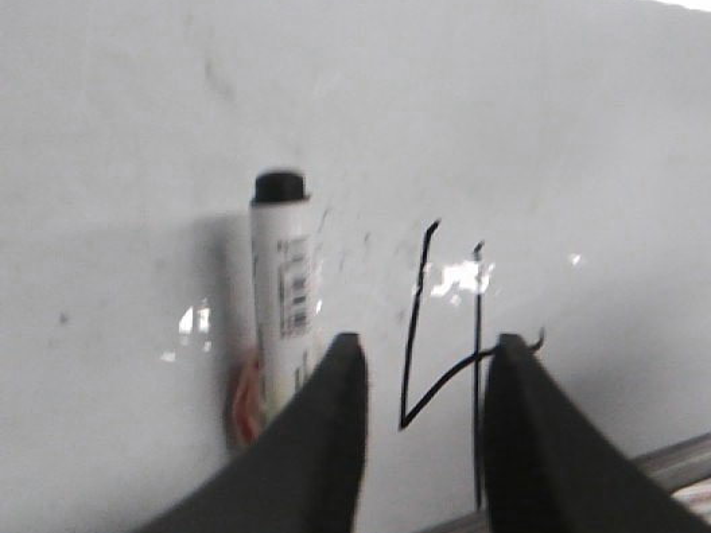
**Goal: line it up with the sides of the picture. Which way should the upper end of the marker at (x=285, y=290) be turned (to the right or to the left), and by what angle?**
Turn it right by 2°.

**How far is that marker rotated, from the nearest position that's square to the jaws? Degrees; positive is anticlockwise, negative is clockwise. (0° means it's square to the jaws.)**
2

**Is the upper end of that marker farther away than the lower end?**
No.

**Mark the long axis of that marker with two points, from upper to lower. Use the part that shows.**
(x=280, y=171) and (x=290, y=417)

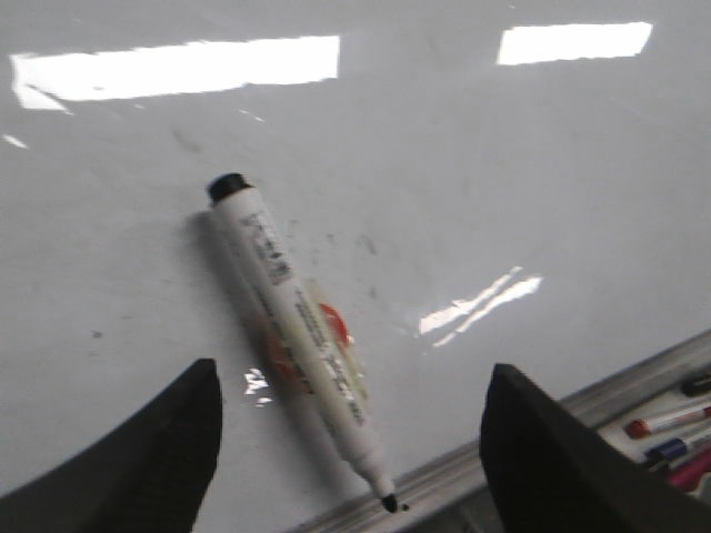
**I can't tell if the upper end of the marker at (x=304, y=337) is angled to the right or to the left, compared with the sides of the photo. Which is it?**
Left.

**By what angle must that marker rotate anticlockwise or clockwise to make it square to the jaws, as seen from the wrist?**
Turn it clockwise by 30°.

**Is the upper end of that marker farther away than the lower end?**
No.

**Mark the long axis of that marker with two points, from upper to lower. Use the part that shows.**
(x=220, y=177) and (x=394, y=511)

